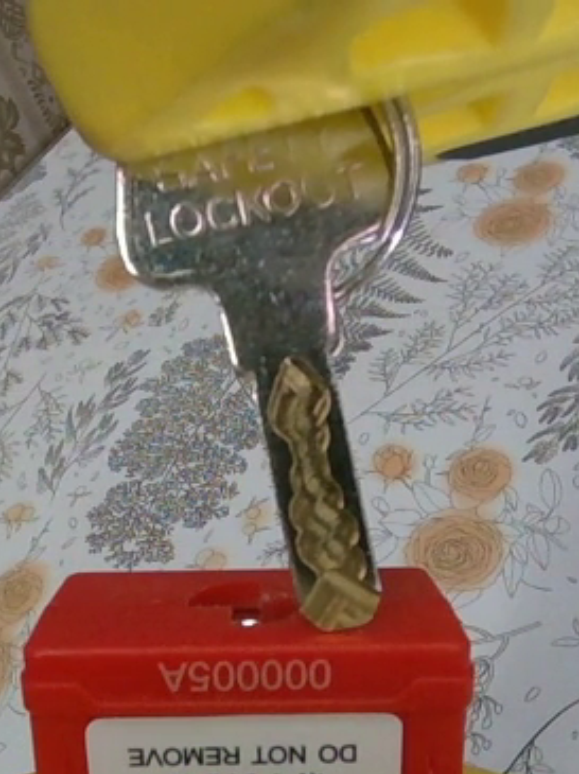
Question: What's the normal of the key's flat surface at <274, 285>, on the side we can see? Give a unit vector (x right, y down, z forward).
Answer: (-0.04, 0.04, -1.00)

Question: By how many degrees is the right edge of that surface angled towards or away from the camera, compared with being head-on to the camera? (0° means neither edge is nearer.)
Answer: 3° towards the camera.

